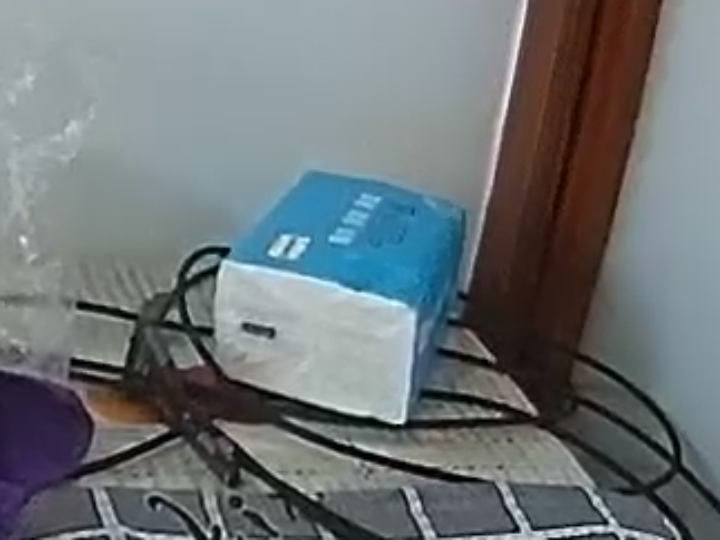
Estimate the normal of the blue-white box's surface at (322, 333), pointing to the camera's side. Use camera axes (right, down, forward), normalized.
(-0.20, 0.30, -0.93)
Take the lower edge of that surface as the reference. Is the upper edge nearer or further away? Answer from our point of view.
Nearer
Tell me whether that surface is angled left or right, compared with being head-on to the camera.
Left
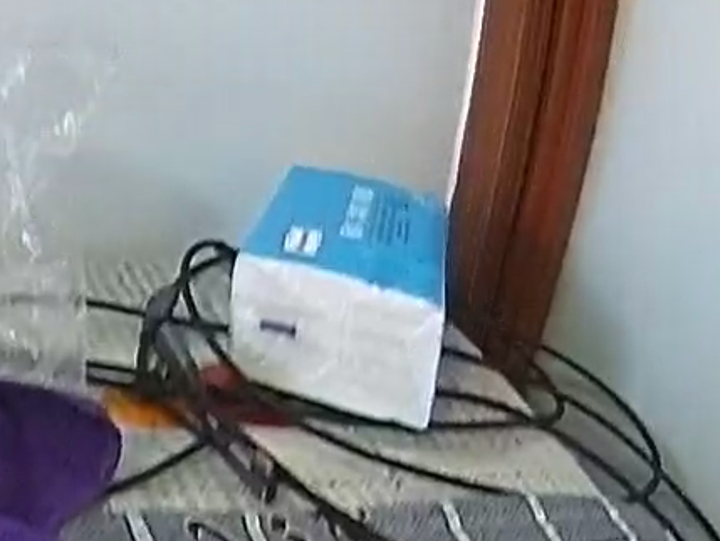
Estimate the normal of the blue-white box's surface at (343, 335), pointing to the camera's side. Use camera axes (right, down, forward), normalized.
(-0.10, 0.32, -0.94)
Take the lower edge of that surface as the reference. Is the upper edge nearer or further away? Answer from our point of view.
Nearer
